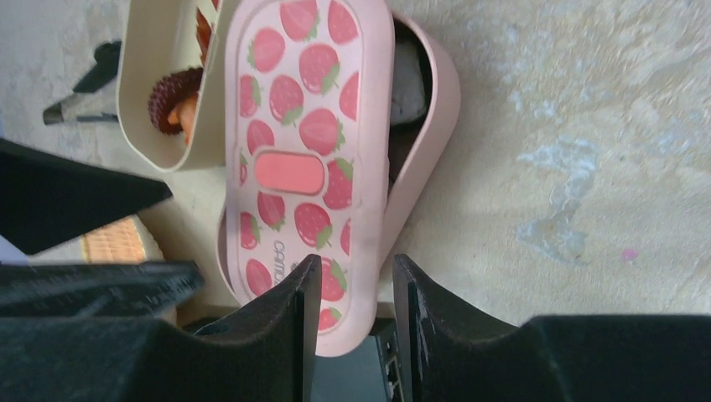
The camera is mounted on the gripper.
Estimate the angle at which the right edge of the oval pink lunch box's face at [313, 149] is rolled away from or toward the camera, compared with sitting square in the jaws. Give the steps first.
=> Normal (right, down, forward): [-0.52, 0.12, -0.85]
Line between the fingertips: [1.00, 0.00, -0.01]
Result: 30 degrees toward the camera.
